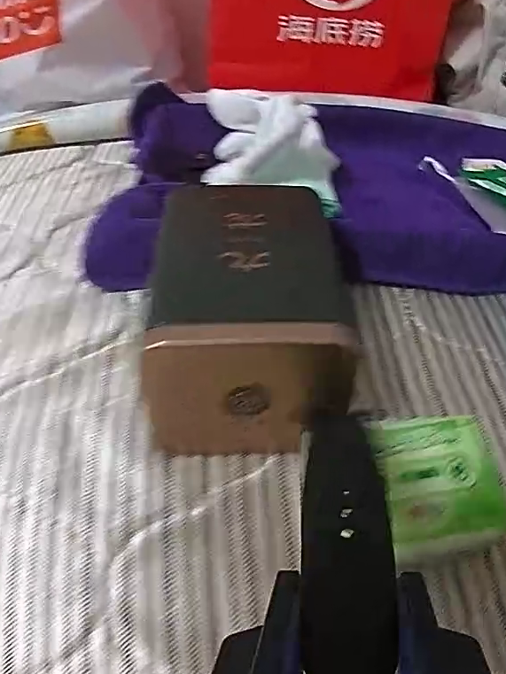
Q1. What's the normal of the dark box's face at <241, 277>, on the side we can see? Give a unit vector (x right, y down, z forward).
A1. [0.01, -0.73, -0.68]

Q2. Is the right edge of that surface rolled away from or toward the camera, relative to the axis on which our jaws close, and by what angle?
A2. 7° away

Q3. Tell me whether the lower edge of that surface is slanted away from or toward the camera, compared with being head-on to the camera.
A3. toward

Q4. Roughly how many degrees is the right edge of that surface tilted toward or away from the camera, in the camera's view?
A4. 1° away

